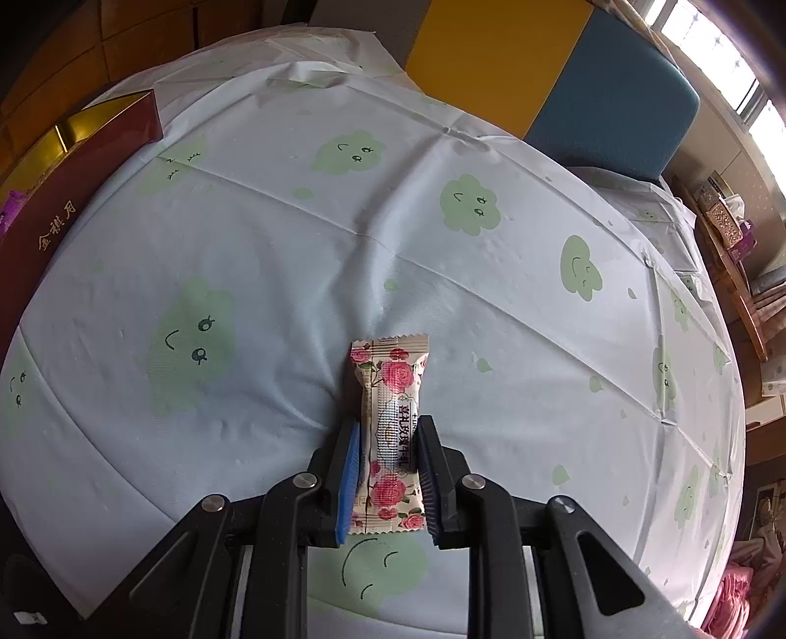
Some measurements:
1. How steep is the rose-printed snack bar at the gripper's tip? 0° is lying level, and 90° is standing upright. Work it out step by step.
Ends: upper (389, 335); lower (386, 534)
Axis, lower to upper (right, down, forward): x=0.01, y=-0.92, z=0.39
Up: x=0.22, y=-0.42, z=-0.88
Result: 3 degrees
